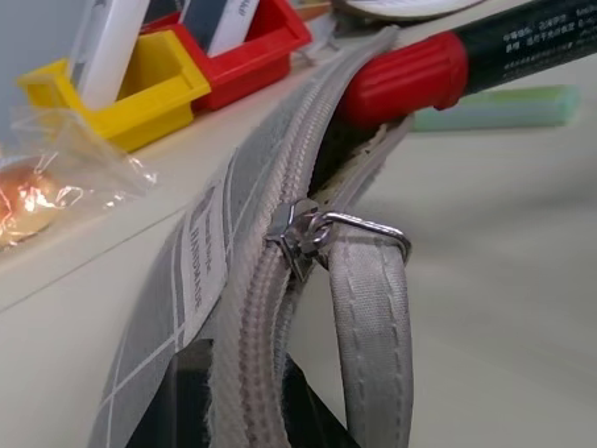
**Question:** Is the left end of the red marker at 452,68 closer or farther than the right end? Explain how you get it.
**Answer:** Ends: left 339,105; right 596,19
Axis, right to left (right, down, forward): [-0.93, 0.29, -0.24]
Result: closer

